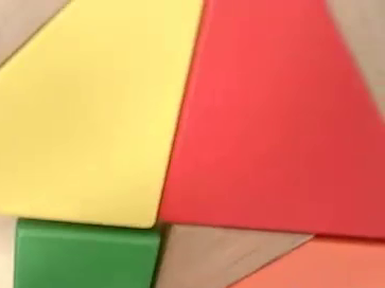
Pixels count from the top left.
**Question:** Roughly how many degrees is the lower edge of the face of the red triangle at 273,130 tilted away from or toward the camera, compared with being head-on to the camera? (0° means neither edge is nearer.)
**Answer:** 20° away from the camera

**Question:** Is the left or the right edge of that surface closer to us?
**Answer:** the left edge

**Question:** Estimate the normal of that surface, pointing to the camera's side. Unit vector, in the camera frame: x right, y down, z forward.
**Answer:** x=0.21, y=0.33, z=-0.92

